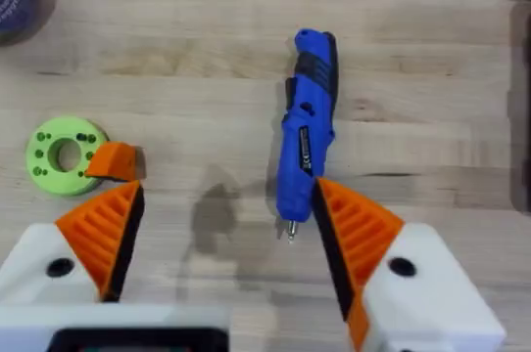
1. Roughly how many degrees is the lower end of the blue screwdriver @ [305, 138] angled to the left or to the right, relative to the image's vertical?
9° to the left
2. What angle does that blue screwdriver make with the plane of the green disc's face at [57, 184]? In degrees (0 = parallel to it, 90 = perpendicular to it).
3°
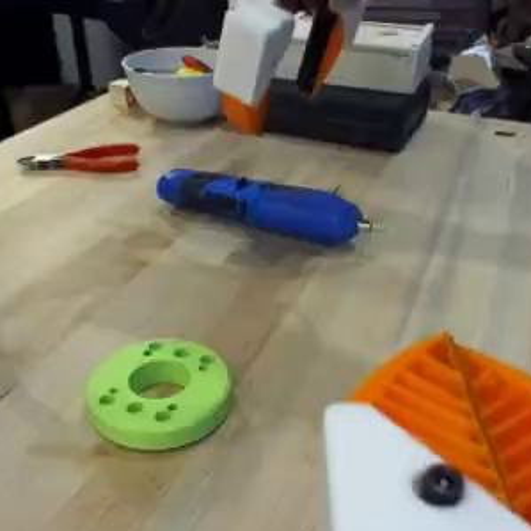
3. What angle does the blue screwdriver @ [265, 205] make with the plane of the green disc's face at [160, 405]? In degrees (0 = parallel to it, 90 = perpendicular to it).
2°
